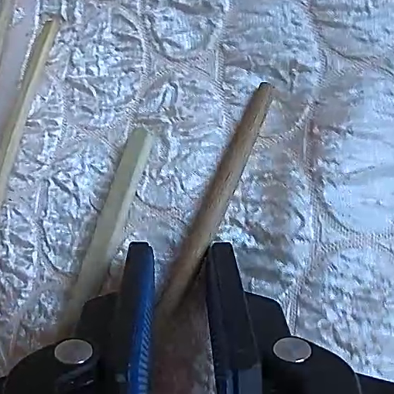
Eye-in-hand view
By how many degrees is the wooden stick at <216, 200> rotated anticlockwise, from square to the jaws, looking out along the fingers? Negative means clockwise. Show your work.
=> Ends: upper <268, 83>; lower <161, 316>
Axis, lower to upper (right, down, forward): x=0.42, y=-0.90, z=0.11
Fingers: x=-0.06, y=-0.37, z=0.93
Result: -28
